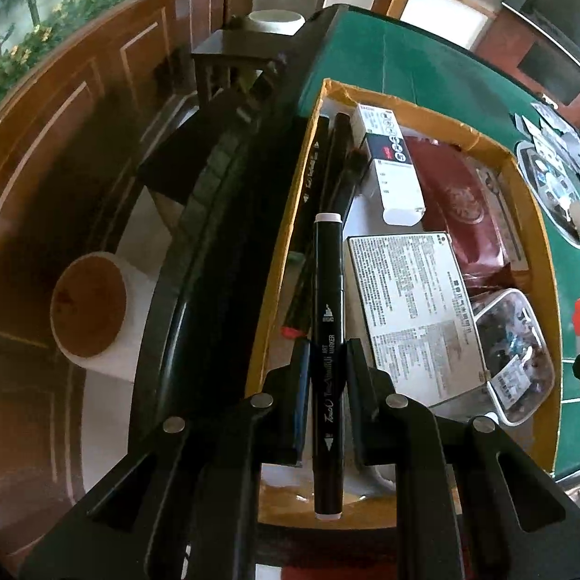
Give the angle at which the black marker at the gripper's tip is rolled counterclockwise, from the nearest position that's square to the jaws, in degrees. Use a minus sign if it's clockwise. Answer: 0
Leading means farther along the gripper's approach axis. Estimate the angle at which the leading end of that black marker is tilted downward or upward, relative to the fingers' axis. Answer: upward by 62 degrees
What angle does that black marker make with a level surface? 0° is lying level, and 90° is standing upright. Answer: 6 degrees
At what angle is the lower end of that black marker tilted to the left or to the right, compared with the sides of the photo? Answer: 0 degrees
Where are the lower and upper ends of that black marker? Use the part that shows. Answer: (x=327, y=519) and (x=328, y=212)
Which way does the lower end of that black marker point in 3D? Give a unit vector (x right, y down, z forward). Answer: x=-0.03, y=0.98, z=-0.19
